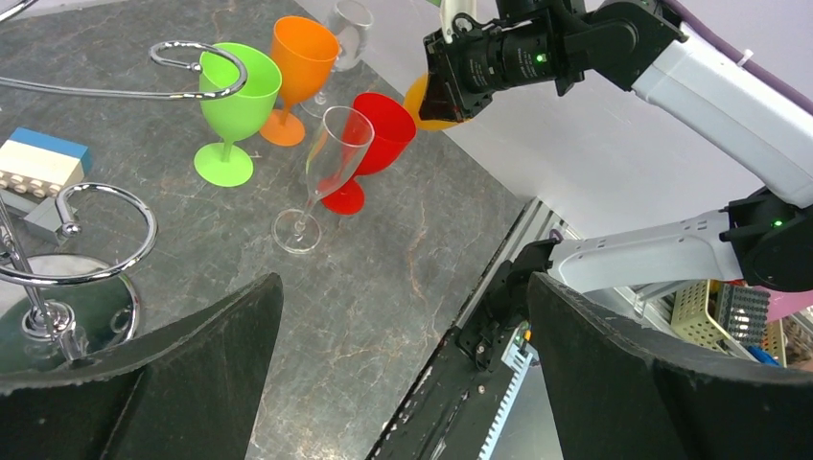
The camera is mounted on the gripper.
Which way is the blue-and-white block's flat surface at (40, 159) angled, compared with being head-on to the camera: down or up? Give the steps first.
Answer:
Normal (right, down, forward): (0.45, -0.48, -0.75)
Result: Up.
